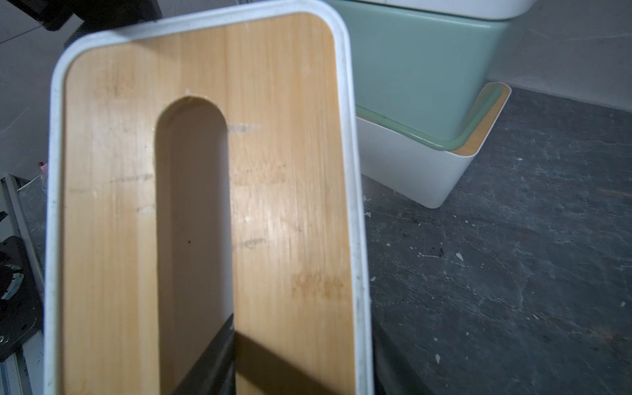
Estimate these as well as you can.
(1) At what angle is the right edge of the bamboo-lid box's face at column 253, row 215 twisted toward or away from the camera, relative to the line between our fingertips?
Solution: 5° toward
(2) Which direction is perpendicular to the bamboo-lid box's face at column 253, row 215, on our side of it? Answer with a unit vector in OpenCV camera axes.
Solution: [-0.05, -0.08, -1.00]
